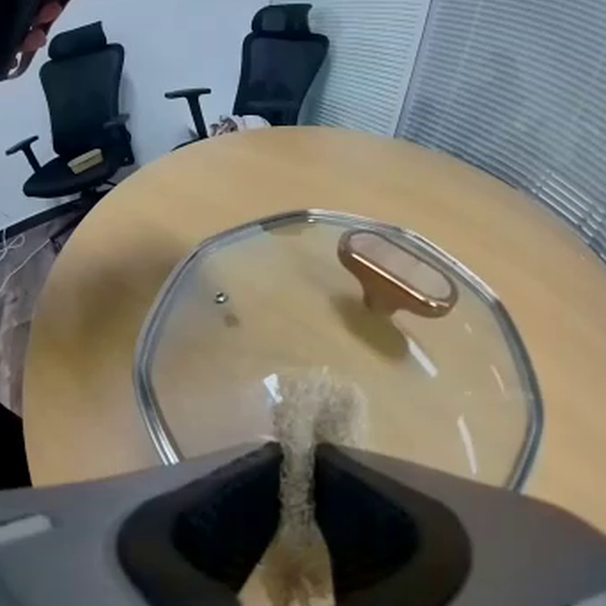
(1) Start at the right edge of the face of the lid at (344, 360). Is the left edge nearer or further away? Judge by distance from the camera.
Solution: nearer
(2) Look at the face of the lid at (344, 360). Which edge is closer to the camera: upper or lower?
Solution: the lower edge
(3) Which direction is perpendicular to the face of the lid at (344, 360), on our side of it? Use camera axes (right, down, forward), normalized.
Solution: (0.13, -0.65, -0.74)
